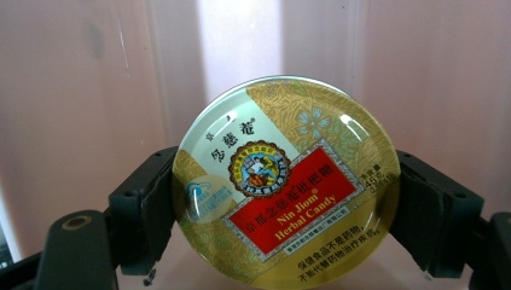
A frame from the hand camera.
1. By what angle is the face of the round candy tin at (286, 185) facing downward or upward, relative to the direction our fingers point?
4 degrees up.
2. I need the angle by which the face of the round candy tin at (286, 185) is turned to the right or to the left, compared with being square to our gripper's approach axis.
1 degree left.
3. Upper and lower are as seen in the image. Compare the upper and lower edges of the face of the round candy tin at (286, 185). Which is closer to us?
Upper.
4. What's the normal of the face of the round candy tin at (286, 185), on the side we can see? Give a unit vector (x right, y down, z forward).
(-0.01, 0.25, -0.97)
